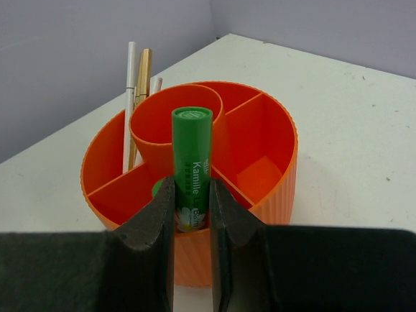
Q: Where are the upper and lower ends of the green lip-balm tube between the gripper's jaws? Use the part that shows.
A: (193, 107) and (190, 231)
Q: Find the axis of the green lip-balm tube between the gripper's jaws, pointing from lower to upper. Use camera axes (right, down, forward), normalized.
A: [0.04, -0.91, -0.41]
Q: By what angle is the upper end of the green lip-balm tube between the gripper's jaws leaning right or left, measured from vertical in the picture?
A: 1 degree right.
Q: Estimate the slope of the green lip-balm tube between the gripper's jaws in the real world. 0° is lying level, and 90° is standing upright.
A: 66 degrees.
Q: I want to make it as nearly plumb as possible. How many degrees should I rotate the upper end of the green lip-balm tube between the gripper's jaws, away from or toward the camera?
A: Turn it 18 degrees toward the camera.
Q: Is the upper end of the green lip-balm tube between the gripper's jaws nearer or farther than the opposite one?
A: Nearer.
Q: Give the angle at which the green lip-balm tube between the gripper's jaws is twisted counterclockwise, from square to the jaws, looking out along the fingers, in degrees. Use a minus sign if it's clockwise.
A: -2
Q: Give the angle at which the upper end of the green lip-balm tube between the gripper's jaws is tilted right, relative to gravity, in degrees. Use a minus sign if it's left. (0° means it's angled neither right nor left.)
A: 18
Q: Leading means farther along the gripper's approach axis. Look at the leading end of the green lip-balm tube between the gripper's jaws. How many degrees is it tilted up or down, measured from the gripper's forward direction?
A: 63 degrees up.
